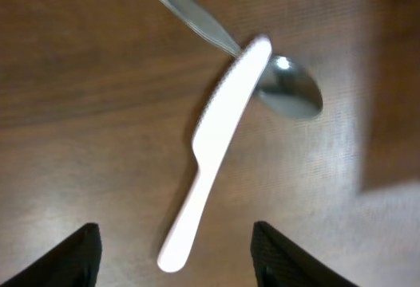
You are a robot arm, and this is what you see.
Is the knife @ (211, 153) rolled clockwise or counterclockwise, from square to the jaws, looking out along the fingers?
clockwise
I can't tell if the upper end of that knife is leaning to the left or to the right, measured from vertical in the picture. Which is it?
to the right
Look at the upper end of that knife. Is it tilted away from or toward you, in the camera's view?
toward me
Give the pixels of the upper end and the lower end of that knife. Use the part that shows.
(254, 33) and (168, 273)
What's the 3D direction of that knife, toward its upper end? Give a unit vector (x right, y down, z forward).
(0.30, -0.88, -0.36)
